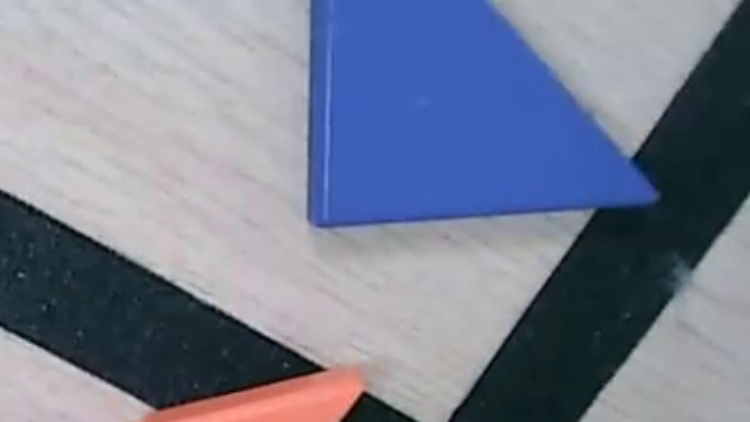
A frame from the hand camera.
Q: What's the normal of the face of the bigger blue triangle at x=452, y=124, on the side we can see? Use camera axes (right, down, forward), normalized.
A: [0.24, 0.10, -0.97]
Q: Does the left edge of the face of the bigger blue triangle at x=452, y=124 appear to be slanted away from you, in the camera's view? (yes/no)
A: No.
